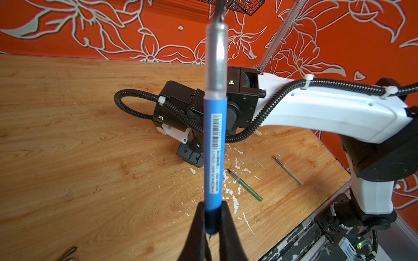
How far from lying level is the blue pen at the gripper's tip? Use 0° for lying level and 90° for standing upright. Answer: 51°
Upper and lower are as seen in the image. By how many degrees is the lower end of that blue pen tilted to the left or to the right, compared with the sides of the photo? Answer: 1° left
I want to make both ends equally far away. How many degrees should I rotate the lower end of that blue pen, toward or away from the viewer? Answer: turn it 20° toward the viewer
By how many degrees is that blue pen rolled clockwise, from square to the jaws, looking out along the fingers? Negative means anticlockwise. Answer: 1
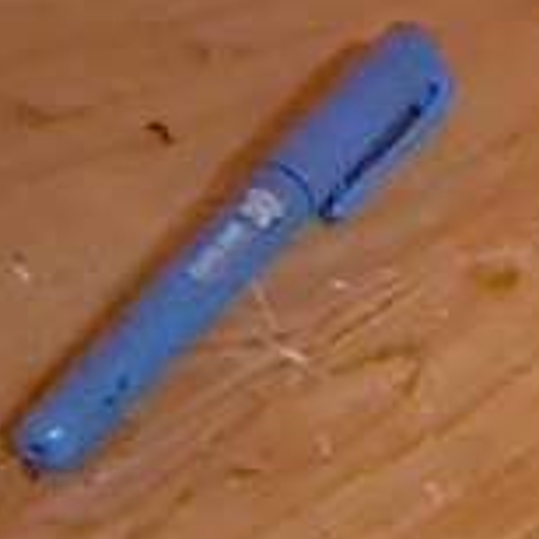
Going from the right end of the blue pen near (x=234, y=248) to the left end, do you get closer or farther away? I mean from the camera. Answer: closer
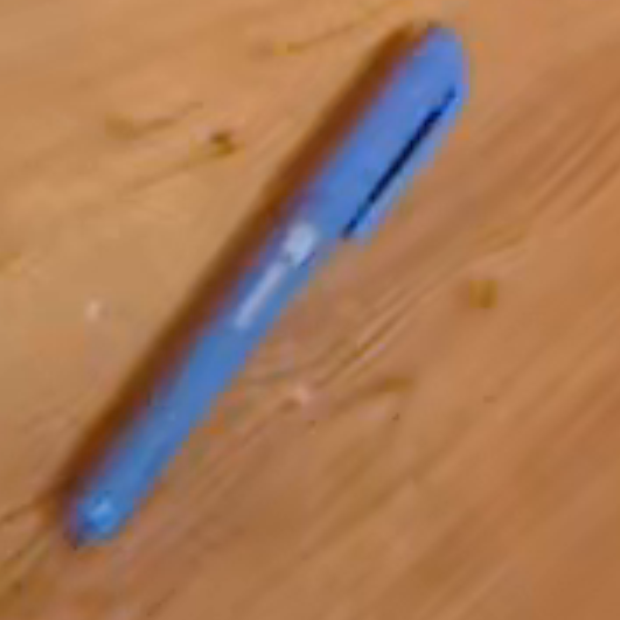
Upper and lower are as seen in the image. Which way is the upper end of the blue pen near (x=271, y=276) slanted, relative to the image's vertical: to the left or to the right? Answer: right
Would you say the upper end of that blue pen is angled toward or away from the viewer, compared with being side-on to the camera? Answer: away
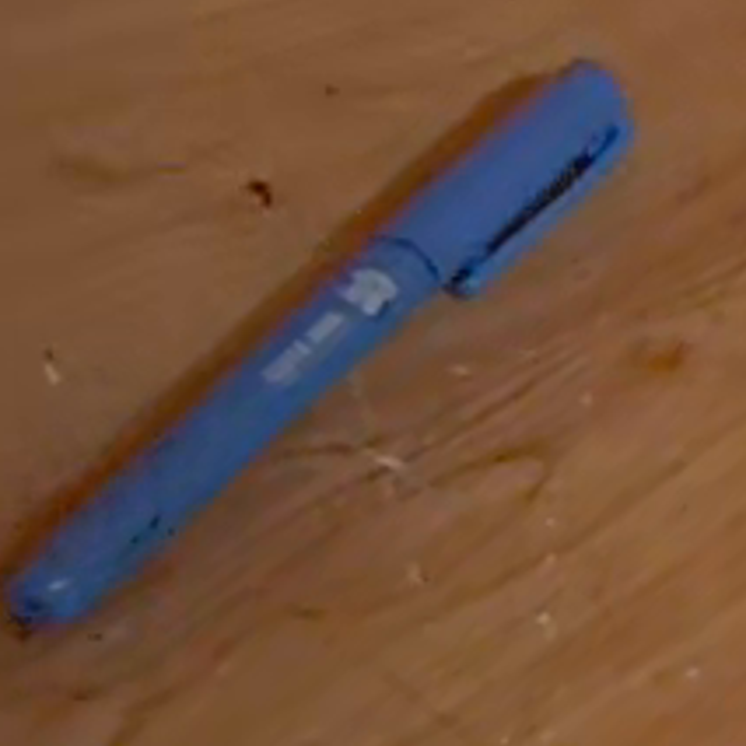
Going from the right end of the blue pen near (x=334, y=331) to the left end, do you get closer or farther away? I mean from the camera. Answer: closer
